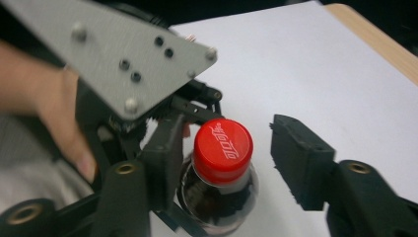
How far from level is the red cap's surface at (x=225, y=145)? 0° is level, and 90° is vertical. 4 degrees
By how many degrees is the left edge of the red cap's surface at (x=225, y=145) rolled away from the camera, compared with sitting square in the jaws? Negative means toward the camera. -2
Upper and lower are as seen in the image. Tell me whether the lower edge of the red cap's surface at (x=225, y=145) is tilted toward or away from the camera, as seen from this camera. toward the camera
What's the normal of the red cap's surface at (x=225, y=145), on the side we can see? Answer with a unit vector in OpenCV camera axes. (0.05, -0.52, -0.85)
